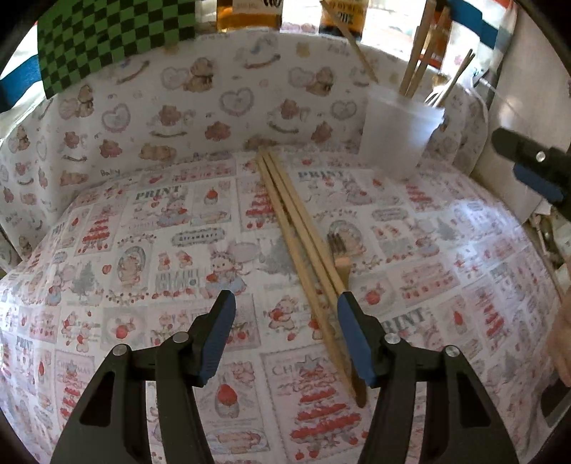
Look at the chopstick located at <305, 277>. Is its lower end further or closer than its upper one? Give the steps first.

Ends: lower <350, 398>; upper <258, 156>
Axis, upper to lower (right, down, forward): x=0.28, y=0.74, z=-0.62
Result: closer

